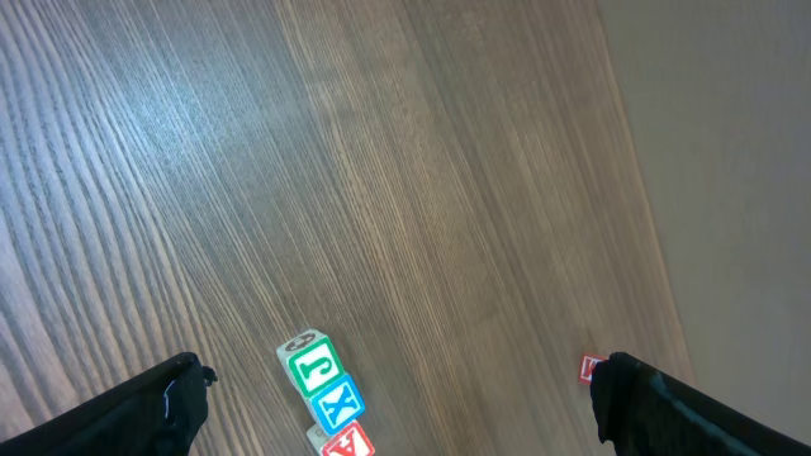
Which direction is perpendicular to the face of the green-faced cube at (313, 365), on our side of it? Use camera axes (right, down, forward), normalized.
(0.49, -0.06, -0.87)
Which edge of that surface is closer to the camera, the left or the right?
left
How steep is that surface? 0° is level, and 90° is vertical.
1 deg
